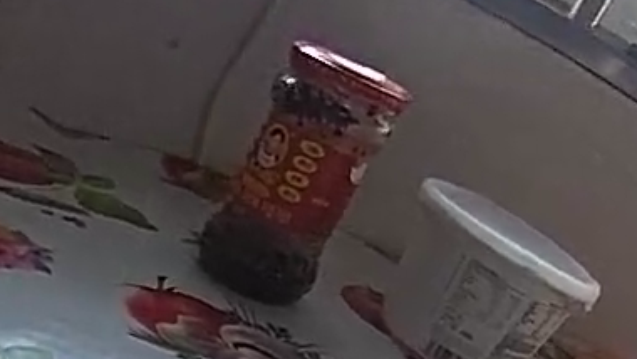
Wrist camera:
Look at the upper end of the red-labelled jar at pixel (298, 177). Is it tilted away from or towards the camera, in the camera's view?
Towards
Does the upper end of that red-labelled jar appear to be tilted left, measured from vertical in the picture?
No
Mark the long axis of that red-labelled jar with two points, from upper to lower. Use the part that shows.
(353, 61) and (243, 294)
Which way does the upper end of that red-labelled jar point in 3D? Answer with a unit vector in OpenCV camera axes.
x=0.42, y=-0.88, z=-0.23
